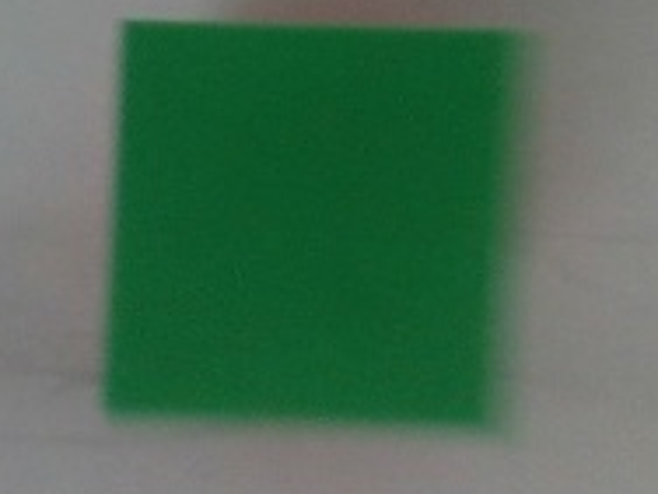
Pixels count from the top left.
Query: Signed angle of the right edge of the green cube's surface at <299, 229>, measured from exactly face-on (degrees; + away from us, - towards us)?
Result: -2
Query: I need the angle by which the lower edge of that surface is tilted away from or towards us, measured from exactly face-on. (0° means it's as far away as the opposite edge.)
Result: Away by 1 degree
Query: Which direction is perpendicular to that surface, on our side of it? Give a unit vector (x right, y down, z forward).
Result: [-0.02, 0.03, -1.00]
